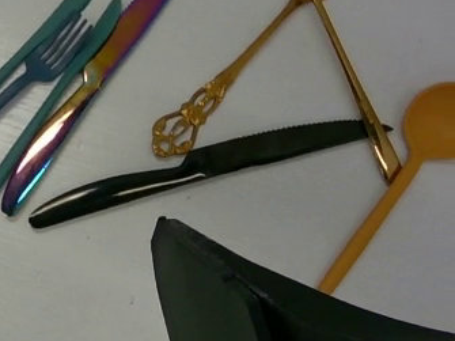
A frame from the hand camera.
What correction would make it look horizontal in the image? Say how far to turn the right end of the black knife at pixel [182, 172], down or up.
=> turn it down by 16 degrees
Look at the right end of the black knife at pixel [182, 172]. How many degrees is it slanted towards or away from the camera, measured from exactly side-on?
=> away from the camera by 17 degrees
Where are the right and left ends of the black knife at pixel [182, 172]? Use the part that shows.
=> [362, 120] and [28, 217]
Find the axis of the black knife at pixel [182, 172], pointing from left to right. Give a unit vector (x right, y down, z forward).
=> (0.90, -0.28, 0.33)
